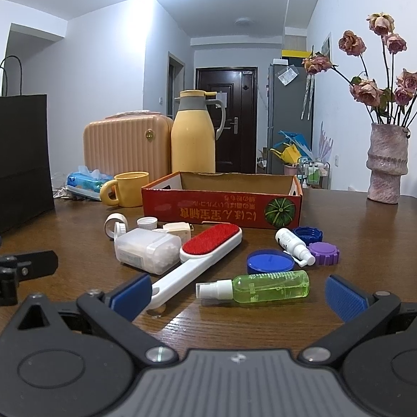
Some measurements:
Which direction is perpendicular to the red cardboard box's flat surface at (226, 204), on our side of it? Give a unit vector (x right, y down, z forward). (-0.25, 0.34, -0.91)
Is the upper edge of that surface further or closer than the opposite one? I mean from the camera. closer
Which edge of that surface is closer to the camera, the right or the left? right
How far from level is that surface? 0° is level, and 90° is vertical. 88°
